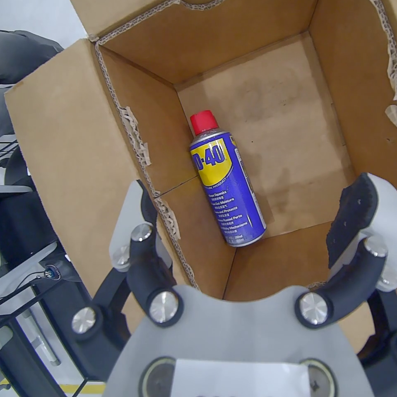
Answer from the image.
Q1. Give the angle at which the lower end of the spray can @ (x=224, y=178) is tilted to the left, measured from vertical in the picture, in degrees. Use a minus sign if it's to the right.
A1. -21

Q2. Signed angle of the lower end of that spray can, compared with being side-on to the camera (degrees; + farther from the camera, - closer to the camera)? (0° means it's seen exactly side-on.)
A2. 5

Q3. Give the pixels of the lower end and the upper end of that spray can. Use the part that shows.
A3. (x=249, y=244) and (x=199, y=112)

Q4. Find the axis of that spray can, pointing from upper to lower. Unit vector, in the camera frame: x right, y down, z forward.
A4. (0.37, 0.92, 0.11)

